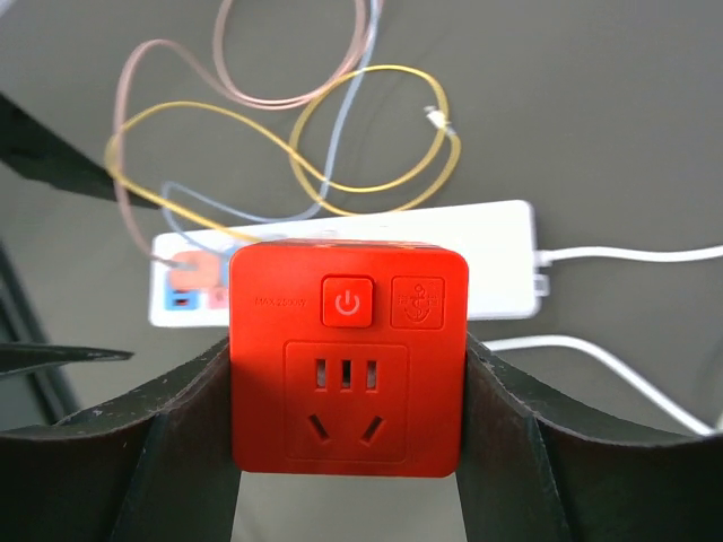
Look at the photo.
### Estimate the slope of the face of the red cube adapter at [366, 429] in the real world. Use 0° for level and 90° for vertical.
22 degrees

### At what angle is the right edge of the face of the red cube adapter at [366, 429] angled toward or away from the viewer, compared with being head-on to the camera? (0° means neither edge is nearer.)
2 degrees away from the viewer

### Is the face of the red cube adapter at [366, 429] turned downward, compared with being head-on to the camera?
yes

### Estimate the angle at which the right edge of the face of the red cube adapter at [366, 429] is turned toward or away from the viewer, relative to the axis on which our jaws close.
0 degrees

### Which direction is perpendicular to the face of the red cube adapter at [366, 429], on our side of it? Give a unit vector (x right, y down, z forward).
x=0.02, y=0.09, z=-1.00

